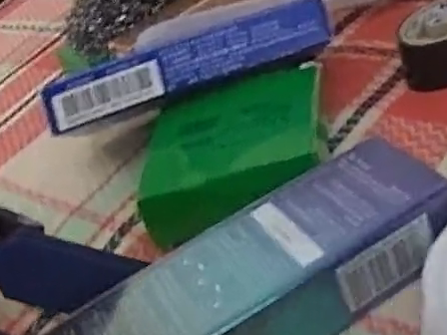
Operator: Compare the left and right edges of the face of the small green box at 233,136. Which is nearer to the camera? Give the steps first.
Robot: Normal (right, down, forward): x=-0.34, y=-0.80, z=-0.49
Result: Right.
